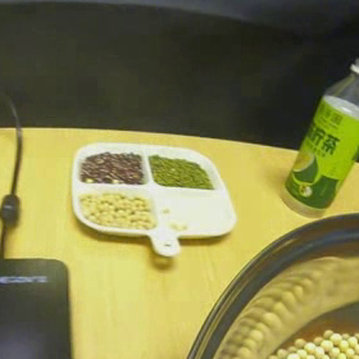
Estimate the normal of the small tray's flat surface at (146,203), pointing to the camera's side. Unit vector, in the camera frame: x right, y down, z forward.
x=0.19, y=-0.81, z=-0.56

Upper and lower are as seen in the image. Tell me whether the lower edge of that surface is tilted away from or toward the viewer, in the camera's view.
Toward.

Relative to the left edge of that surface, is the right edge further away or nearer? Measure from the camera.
Further away.

